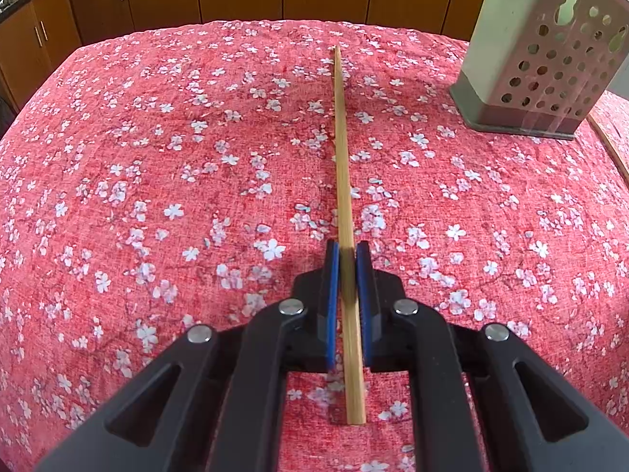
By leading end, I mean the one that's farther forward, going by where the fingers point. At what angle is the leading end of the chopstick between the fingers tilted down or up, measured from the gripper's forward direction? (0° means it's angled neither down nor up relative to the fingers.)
37 degrees up
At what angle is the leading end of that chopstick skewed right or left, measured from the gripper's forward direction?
3 degrees left
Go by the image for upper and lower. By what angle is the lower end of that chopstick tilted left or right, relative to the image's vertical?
3 degrees right
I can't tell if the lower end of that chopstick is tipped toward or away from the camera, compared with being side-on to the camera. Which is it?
Toward
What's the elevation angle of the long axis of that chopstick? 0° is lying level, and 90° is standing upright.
0 degrees
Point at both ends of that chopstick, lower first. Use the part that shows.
(356,424) and (336,44)
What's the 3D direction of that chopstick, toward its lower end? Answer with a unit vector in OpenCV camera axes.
[-0.01, 0.89, -0.45]
